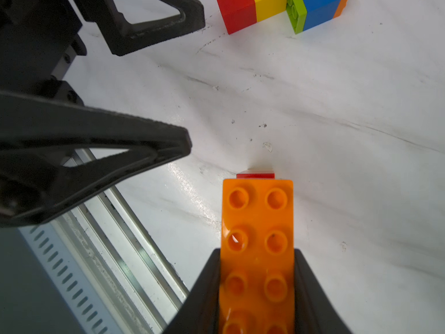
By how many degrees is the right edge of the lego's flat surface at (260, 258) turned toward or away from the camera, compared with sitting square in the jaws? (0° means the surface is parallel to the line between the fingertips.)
0°
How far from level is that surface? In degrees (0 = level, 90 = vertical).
8°
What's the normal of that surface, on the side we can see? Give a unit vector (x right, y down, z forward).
(-0.17, -0.11, -0.98)
